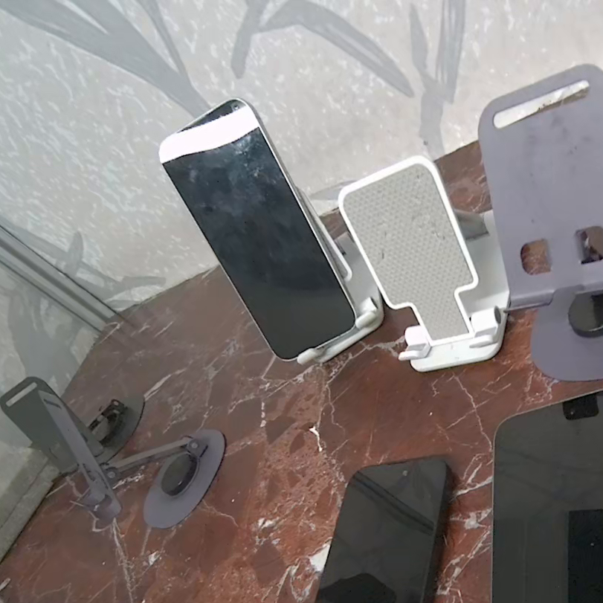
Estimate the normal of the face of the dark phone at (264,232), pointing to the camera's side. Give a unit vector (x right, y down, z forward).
x=-0.34, y=0.19, z=-0.92

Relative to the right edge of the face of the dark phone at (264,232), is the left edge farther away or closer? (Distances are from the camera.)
Farther away.

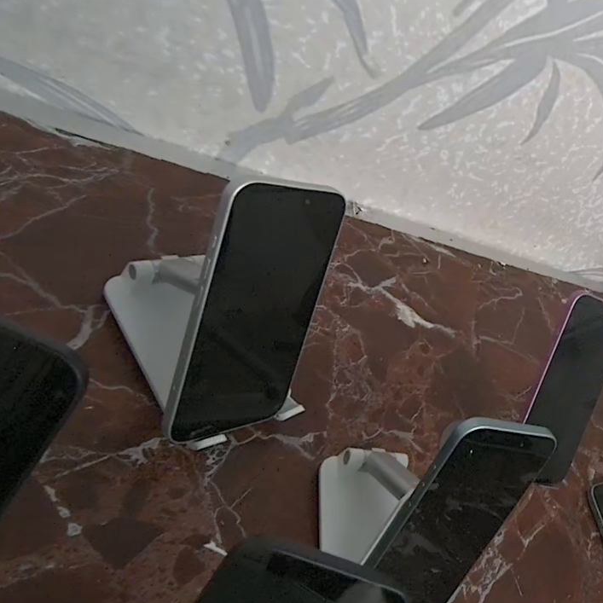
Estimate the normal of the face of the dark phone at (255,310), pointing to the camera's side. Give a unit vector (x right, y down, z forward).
x=0.57, y=0.47, z=-0.67

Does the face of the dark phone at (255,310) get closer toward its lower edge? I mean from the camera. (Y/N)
N

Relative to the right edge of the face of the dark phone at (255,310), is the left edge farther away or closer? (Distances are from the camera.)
Closer.

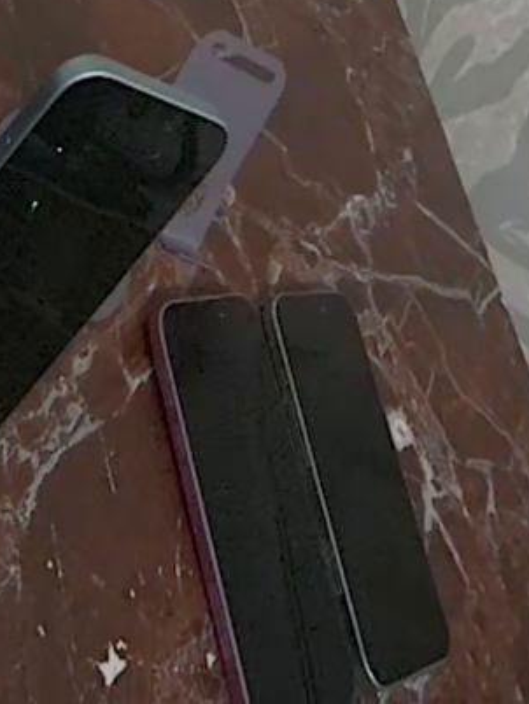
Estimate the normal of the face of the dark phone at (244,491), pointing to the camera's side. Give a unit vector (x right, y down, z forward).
x=0.75, y=-0.33, z=-0.57

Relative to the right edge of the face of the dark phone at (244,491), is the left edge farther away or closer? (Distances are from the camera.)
Closer.

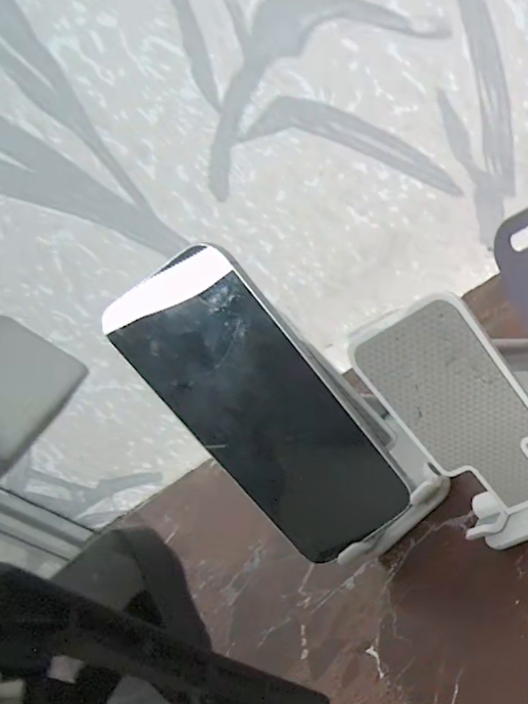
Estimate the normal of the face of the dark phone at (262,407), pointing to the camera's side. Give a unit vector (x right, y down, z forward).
x=-0.43, y=0.13, z=-0.89

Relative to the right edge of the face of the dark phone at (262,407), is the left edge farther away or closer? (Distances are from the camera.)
Farther away.

